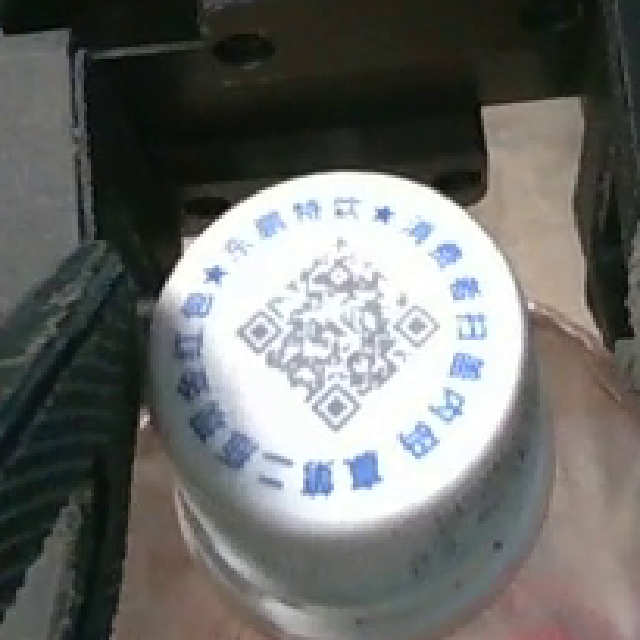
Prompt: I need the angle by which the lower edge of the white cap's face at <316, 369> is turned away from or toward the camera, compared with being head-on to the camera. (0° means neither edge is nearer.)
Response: 19° toward

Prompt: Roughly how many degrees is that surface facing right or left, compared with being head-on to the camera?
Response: 8° left

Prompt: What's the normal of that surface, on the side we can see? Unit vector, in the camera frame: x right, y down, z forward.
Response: (-0.13, -0.35, -0.93)

